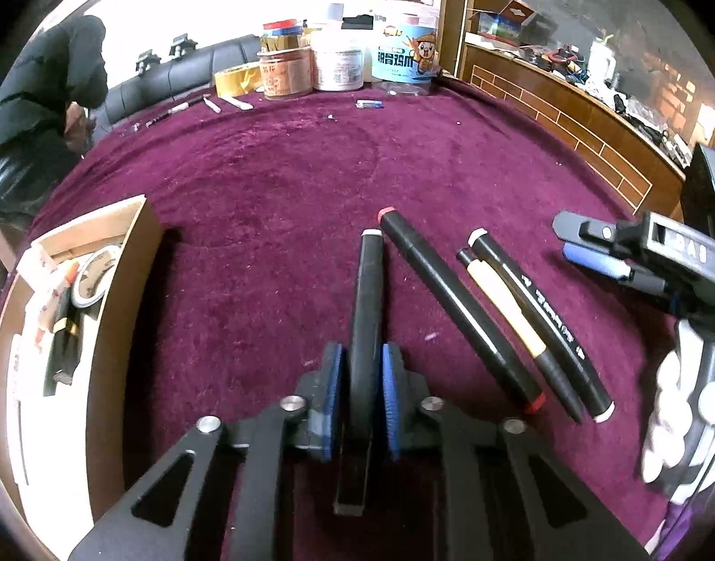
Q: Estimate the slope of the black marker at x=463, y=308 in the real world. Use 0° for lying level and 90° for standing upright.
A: 1 degree
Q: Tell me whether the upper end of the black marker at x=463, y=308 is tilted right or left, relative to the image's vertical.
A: Left
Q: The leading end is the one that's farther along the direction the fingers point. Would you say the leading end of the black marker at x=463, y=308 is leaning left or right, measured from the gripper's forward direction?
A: Left
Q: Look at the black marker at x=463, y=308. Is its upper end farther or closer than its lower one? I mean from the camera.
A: Farther
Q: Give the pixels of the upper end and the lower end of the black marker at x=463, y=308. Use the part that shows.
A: x=381, y=210 and x=535, y=412
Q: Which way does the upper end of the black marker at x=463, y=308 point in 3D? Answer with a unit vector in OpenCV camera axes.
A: [-0.48, -0.74, 0.47]
